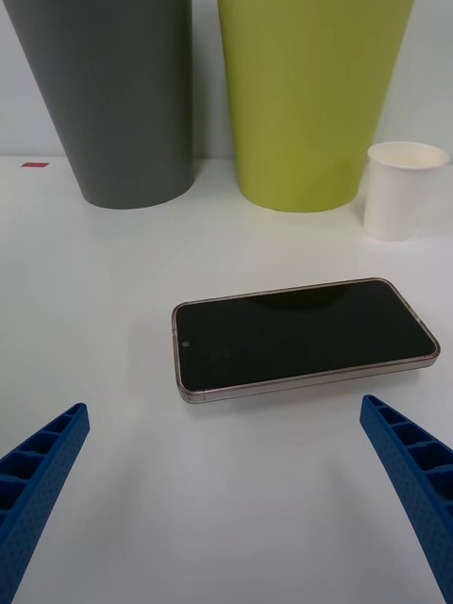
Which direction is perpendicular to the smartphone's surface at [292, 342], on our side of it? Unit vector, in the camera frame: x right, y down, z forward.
x=-0.03, y=-0.75, z=-0.67
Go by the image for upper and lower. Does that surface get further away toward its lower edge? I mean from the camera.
no
